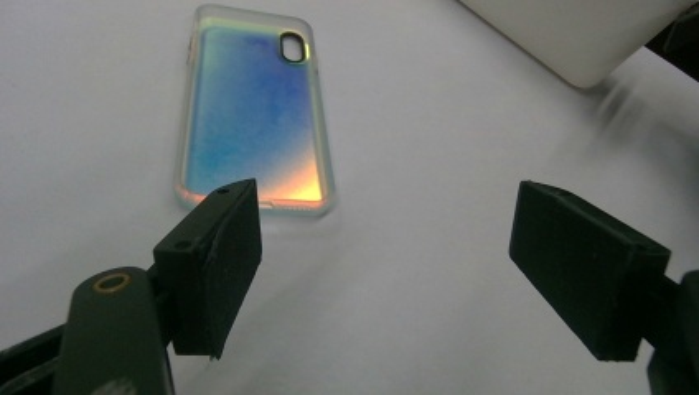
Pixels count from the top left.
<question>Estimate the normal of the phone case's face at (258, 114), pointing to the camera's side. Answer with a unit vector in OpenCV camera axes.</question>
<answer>x=0.29, y=-0.52, z=-0.80</answer>
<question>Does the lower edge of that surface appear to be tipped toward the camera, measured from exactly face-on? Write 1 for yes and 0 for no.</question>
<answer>1</answer>
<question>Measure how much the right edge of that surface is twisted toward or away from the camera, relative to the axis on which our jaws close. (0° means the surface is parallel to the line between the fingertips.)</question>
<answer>17 degrees away from the camera</answer>
